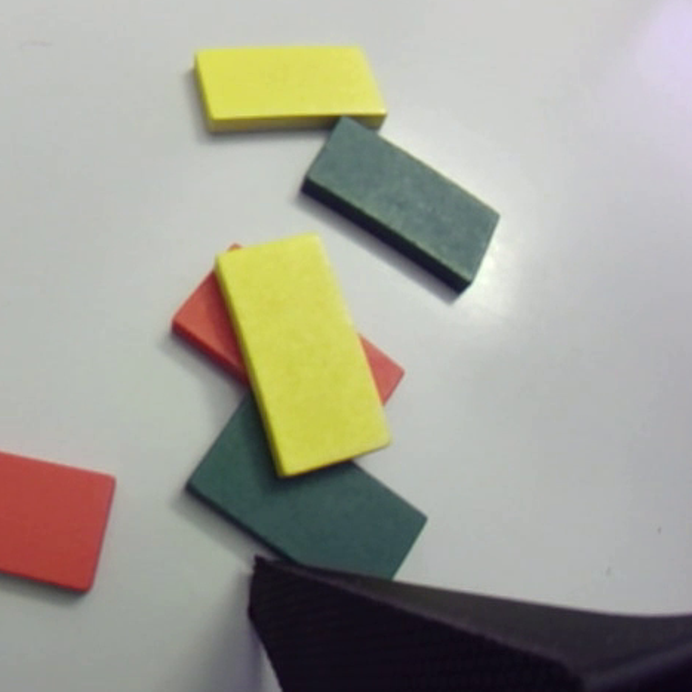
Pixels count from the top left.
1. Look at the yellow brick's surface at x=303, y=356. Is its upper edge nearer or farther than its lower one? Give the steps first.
Normal (right, down, forward): [0.32, -0.29, -0.90]
Result: Farther
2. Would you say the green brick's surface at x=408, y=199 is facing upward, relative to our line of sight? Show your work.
Normal (right, down, forward): [0.30, -0.30, -0.91]
Result: Yes
